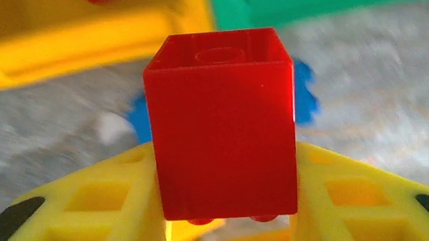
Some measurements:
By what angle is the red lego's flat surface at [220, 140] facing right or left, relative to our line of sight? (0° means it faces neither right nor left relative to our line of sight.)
0 degrees
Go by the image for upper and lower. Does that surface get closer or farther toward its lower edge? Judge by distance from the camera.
farther
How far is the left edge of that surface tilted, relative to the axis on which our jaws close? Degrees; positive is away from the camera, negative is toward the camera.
-1
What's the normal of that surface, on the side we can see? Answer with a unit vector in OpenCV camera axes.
(-0.01, 0.45, -0.89)
